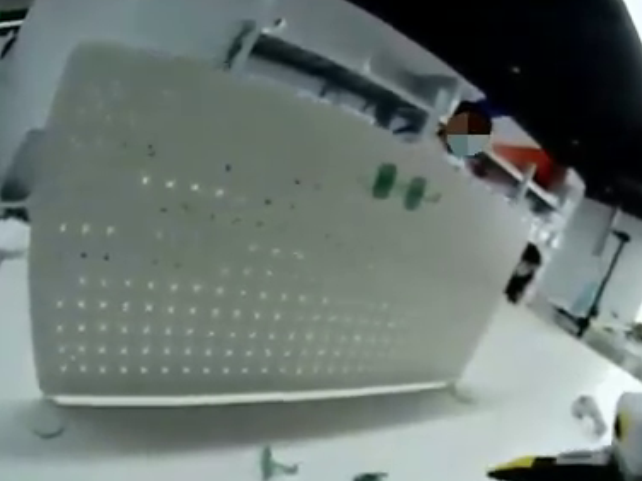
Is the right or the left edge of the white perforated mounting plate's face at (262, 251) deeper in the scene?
right
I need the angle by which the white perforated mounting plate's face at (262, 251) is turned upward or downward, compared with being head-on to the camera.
down by 20°
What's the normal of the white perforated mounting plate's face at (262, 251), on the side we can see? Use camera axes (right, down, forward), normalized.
x=0.41, y=0.31, z=-0.86
